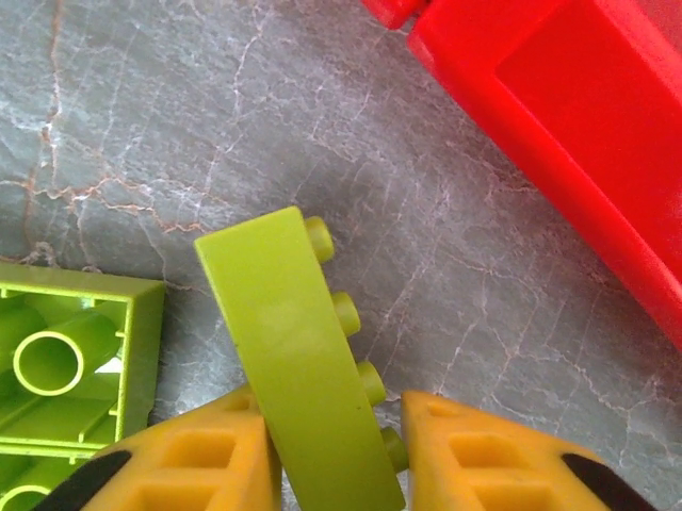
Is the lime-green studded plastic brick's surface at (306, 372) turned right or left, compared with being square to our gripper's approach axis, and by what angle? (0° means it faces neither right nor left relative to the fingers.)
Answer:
12° right
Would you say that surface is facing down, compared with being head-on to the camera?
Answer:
yes
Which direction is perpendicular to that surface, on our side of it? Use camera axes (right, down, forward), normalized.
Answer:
(0.19, 0.09, -0.98)
